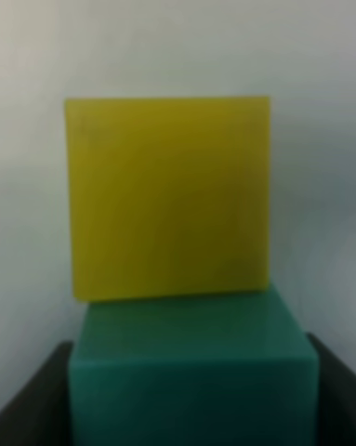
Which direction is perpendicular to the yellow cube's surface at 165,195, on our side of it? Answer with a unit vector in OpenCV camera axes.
(0.19, 0.16, -0.97)
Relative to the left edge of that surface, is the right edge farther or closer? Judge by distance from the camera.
Farther
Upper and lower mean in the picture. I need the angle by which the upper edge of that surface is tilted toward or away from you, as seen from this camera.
6° toward
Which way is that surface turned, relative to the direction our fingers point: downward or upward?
Up
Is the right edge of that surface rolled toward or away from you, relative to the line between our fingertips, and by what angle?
7° away
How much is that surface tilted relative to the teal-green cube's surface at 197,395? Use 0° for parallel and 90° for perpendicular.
8°
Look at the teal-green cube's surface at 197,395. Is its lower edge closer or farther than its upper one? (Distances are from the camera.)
Farther
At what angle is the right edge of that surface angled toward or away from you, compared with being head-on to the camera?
5° away
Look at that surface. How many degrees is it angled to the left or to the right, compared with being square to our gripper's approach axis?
1° left
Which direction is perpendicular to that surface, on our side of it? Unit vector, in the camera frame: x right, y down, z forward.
(0.05, 0.19, -0.98)
